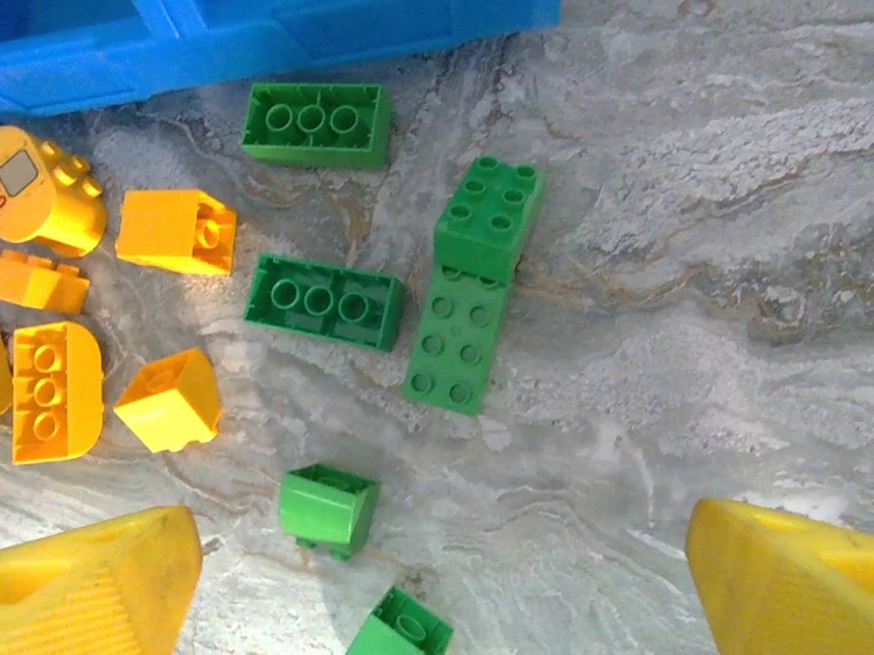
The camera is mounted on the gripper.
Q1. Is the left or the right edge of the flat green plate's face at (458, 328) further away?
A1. The left edge

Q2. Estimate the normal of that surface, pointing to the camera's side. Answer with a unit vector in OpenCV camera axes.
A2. (-0.22, -0.09, -0.97)

